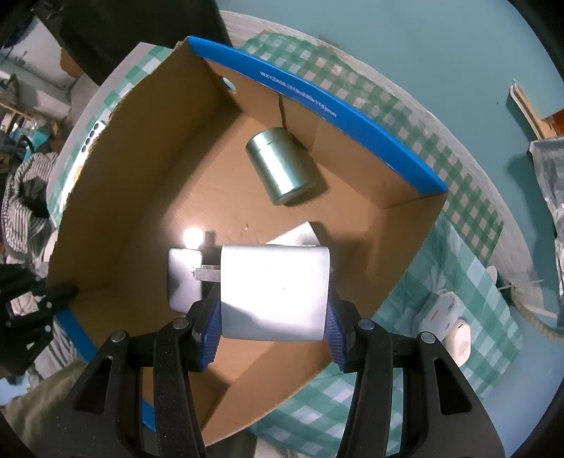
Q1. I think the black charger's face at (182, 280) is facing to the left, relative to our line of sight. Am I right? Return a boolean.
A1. True

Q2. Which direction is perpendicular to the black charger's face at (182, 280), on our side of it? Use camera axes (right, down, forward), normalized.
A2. (-0.08, -0.03, -1.00)

